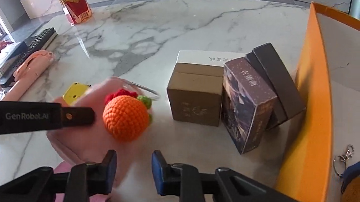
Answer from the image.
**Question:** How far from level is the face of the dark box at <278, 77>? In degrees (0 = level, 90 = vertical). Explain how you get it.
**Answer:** Normal (right, down, forward): [-0.10, -0.33, -0.94]
Up: [-0.10, -0.65, -0.75]
Result: 21 degrees

